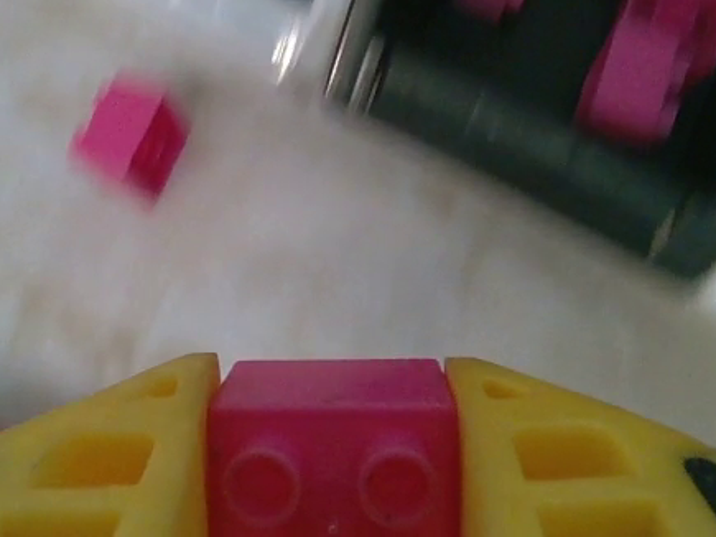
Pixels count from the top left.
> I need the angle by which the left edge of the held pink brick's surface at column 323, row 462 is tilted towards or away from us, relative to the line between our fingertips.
2° away from us
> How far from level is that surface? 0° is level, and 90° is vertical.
16°
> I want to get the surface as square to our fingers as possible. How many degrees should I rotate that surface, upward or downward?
turn it 33° downward
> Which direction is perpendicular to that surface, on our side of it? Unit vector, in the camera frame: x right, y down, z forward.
x=0.04, y=0.06, z=-1.00
